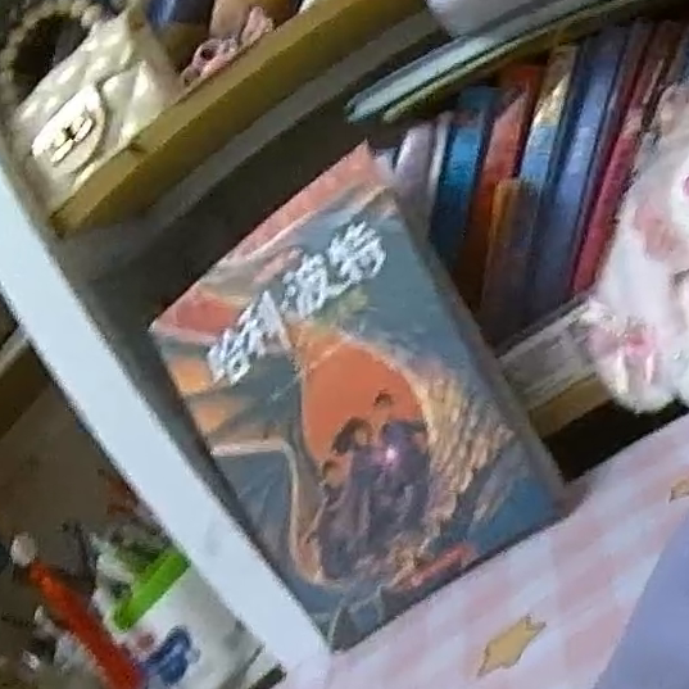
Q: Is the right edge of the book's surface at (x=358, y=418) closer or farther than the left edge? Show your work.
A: Normal (right, down, forward): x=-0.45, y=0.10, z=-0.89
Result: Closer
